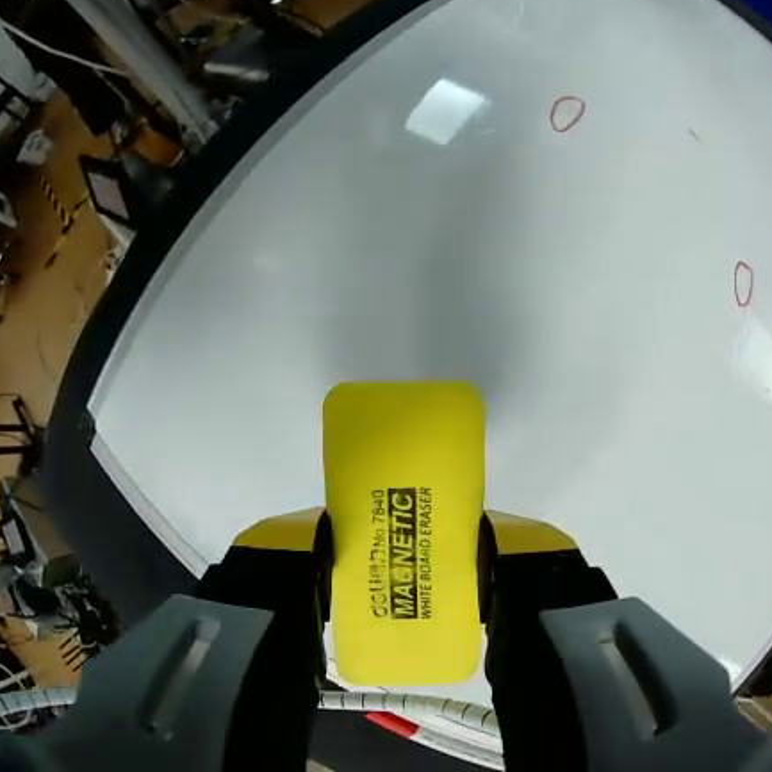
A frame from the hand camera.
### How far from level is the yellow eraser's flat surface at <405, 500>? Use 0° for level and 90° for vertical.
11°

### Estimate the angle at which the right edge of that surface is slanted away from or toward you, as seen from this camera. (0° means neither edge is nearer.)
0°

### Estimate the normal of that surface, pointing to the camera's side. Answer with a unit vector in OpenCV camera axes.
[-0.04, -0.18, -0.98]

